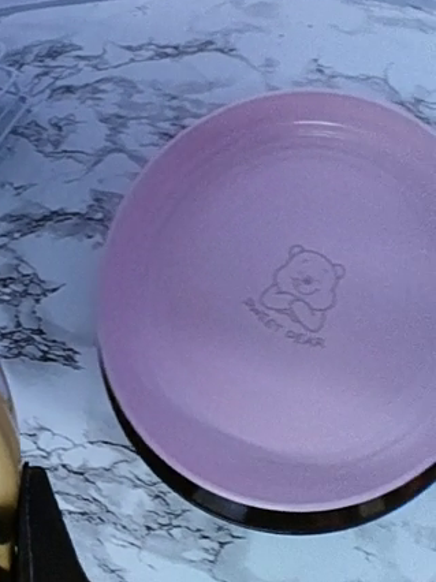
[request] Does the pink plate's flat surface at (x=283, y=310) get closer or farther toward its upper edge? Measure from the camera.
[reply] Farther.
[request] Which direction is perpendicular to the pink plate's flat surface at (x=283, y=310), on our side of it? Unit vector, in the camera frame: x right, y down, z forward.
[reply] x=-0.18, y=-0.30, z=-0.94
